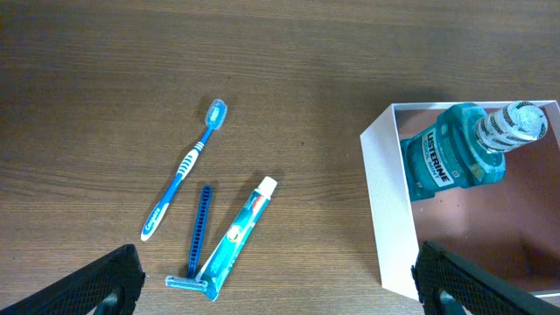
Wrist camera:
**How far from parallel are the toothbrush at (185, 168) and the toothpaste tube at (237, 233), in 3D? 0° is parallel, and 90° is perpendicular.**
6 degrees

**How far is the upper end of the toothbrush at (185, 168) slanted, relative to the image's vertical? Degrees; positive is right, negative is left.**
32

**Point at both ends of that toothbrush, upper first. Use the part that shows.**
(225, 102) and (141, 239)

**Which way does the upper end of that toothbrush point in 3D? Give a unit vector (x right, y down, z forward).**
(0.44, -0.85, 0.29)

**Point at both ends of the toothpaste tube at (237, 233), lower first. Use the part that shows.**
(199, 297) and (270, 178)

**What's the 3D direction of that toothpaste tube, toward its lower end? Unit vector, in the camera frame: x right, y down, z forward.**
(-0.50, 0.84, -0.21)

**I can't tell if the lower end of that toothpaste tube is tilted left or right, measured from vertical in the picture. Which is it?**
left

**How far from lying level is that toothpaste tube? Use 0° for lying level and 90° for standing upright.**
5 degrees

